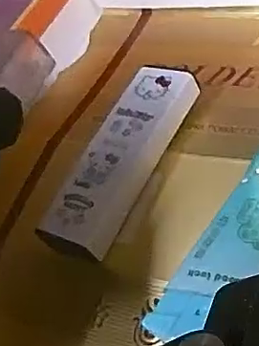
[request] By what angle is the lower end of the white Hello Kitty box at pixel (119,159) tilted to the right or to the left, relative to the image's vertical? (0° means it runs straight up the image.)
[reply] 30 degrees left
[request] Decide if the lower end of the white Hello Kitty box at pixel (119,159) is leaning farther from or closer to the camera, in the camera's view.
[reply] closer
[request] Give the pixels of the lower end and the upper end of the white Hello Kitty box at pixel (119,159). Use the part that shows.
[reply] (65,255) and (178,64)
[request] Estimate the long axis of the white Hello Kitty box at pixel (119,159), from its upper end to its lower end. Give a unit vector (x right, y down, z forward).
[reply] [-0.47, 0.80, -0.37]
